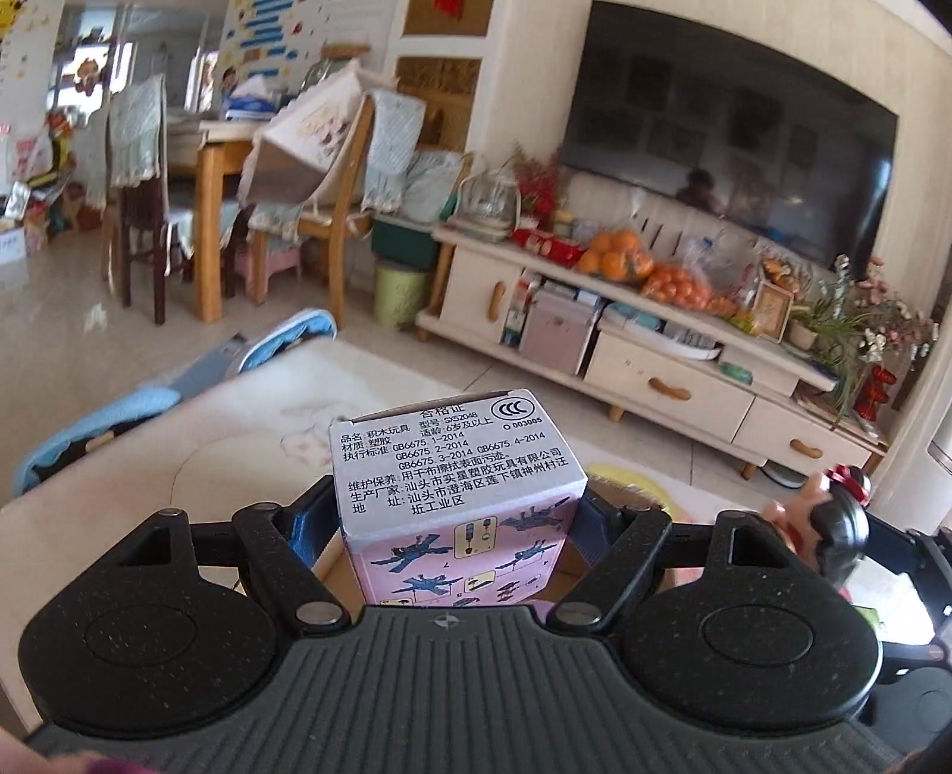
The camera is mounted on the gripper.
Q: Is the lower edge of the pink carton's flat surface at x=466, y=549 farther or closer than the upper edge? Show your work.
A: Normal (right, down, forward): (0.33, 0.55, -0.77)
Result: Farther
